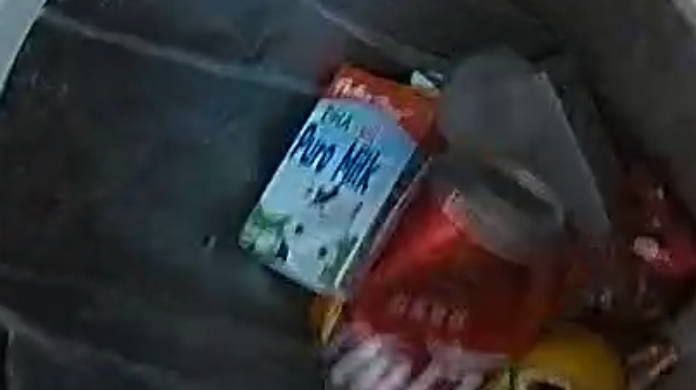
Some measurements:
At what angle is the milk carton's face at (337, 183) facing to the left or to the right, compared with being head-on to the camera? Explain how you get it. Normal (right, down, forward): x=-0.23, y=-0.33, z=-0.92
Result: to the left by 14°
